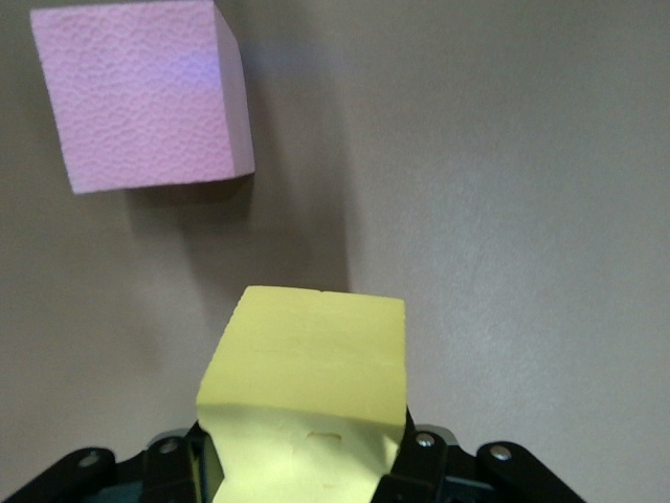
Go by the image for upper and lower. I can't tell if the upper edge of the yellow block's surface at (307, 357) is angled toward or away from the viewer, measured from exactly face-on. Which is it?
Away from the viewer

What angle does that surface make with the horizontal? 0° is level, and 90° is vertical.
71 degrees

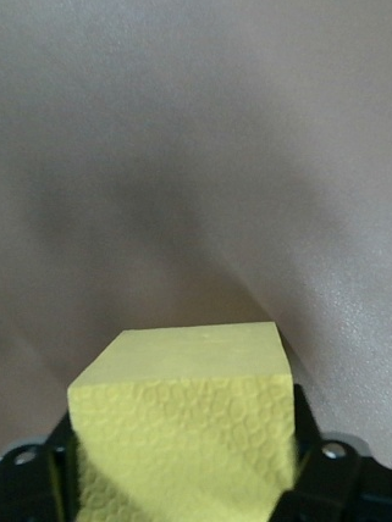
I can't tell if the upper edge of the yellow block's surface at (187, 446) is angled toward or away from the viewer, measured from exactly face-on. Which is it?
Toward the viewer

